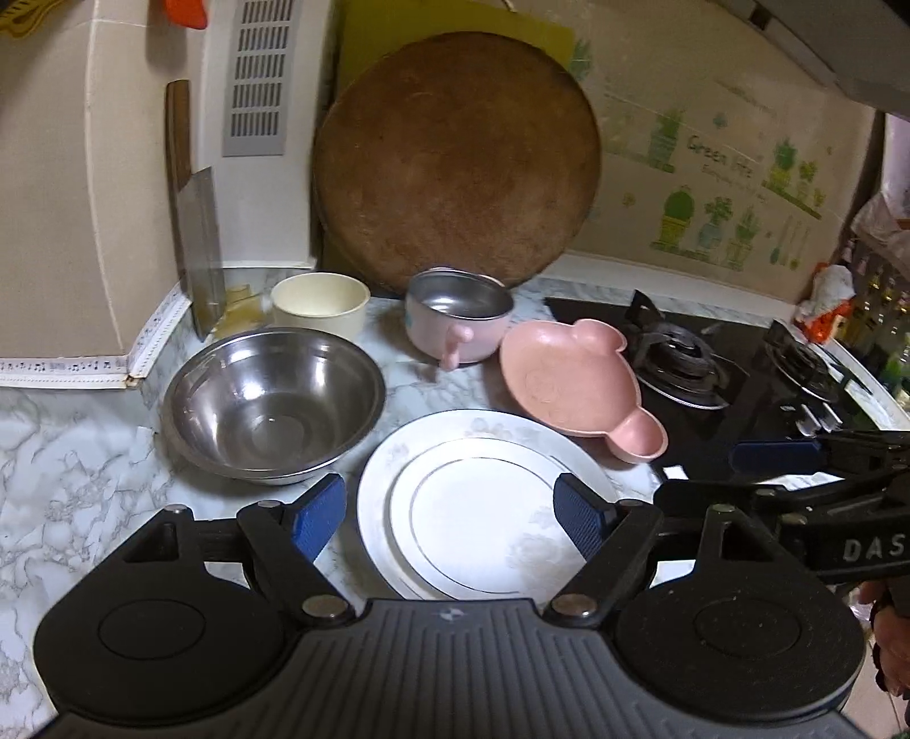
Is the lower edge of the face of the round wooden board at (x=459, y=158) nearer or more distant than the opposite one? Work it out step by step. Normal (right, down, forward): [0.23, 0.64, -0.73]
Result: More distant.
